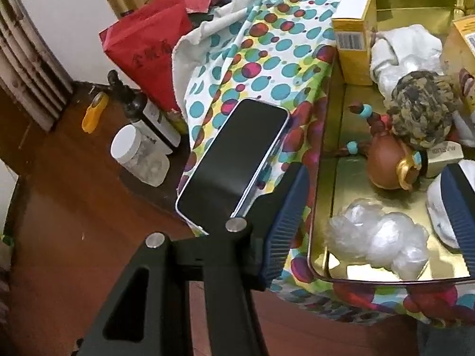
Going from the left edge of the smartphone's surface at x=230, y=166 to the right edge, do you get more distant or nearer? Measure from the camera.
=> nearer
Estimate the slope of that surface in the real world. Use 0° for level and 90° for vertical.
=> 1 deg
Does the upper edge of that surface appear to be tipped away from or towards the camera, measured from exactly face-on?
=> away from the camera
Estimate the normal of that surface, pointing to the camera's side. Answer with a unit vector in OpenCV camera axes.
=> [-0.48, -0.39, -0.79]
